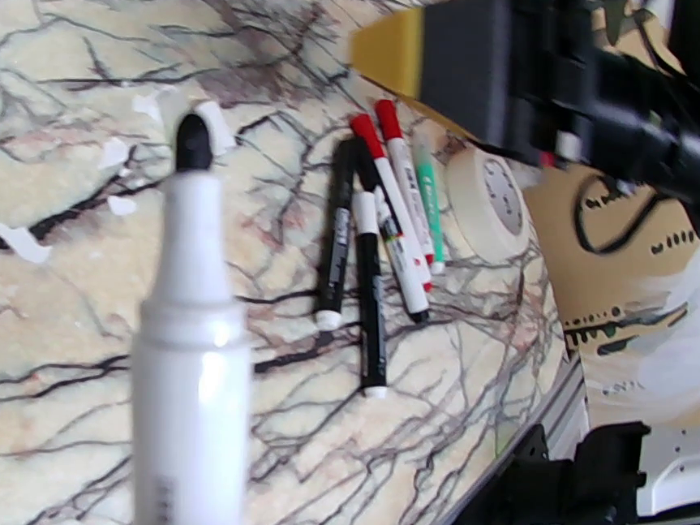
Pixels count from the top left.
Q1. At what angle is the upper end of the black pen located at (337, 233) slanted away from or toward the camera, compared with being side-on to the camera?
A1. 33 degrees away from the camera.

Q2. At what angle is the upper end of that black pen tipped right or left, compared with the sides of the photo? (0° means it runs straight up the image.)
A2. 6 degrees right.

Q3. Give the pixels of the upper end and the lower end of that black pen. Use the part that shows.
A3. (346, 136) and (325, 331)

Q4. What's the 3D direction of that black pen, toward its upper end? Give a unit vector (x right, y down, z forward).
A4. [0.09, -0.87, 0.48]

